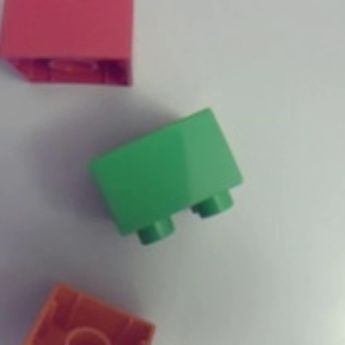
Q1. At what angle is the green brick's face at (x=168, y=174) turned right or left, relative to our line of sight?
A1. Right by 4 degrees

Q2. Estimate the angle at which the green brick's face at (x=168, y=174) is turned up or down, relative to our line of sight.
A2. 0 degrees

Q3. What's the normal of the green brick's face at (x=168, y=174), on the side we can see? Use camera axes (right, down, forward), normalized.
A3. (0.08, 0.00, -1.00)

